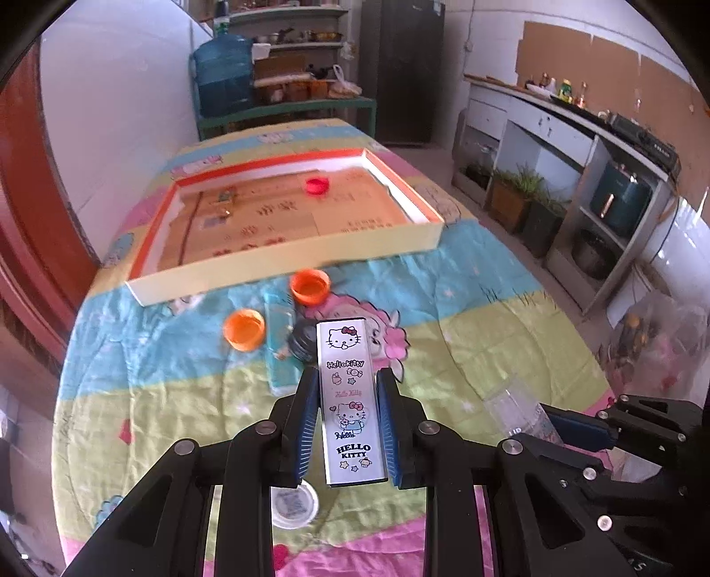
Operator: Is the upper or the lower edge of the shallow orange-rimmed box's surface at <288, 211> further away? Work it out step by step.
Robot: Normal (right, down, forward): x=0.04, y=-0.68, z=-0.73
Result: The upper edge
